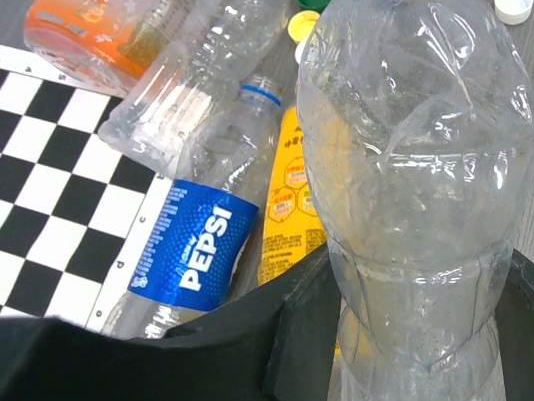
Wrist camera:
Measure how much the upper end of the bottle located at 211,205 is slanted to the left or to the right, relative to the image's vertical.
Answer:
24° to the right
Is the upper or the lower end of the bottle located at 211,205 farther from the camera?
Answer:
the upper end
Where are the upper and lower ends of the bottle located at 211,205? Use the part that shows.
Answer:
268,79 and 149,345
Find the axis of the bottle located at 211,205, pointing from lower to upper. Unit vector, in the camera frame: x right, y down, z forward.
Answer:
x=0.35, y=-0.91, z=0.20
